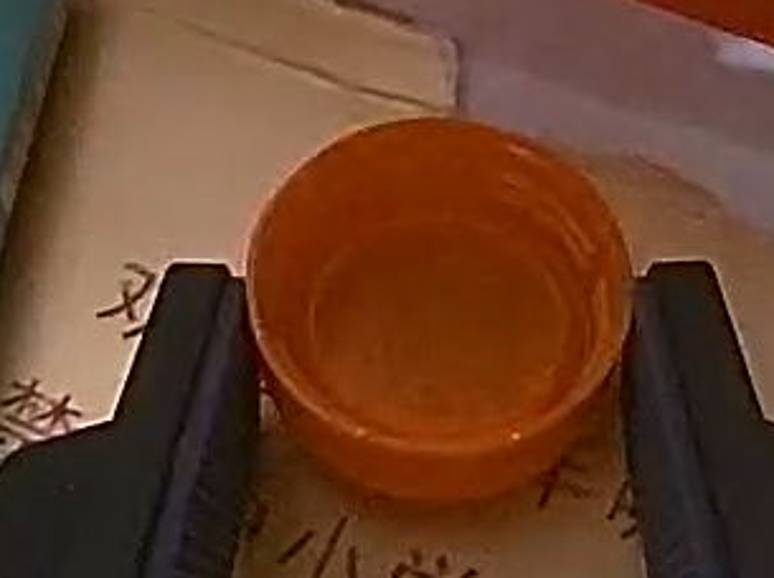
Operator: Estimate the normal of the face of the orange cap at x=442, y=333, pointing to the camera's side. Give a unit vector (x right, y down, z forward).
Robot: (-0.08, -0.15, -0.99)
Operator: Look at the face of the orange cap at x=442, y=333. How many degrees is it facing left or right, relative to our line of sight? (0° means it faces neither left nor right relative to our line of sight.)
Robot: 3° left
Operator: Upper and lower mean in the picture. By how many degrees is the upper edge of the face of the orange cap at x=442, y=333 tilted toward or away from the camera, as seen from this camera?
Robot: 7° away
